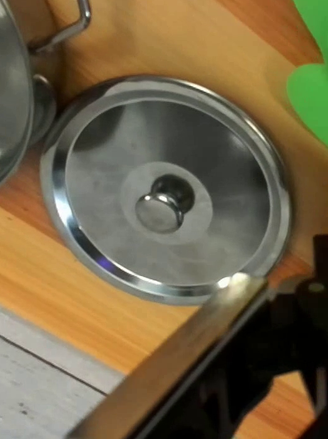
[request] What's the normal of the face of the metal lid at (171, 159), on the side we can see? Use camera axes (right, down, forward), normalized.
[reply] x=-0.32, y=0.43, z=-0.84
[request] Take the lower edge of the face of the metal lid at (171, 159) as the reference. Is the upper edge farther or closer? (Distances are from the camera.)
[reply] Closer
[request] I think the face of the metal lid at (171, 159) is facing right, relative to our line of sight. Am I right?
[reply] No
